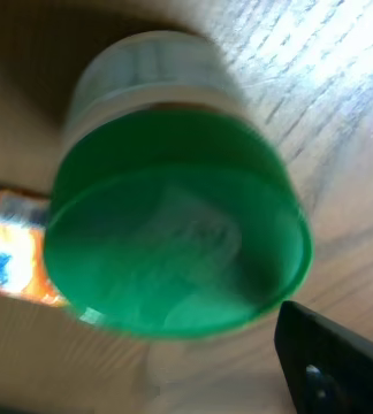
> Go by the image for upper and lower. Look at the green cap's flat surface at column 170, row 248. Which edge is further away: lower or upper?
the lower edge
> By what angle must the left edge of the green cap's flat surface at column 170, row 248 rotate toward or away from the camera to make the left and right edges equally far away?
turn it 5° away from the camera
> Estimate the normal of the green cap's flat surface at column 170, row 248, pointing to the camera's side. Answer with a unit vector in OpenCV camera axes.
x=0.10, y=0.61, z=-0.78
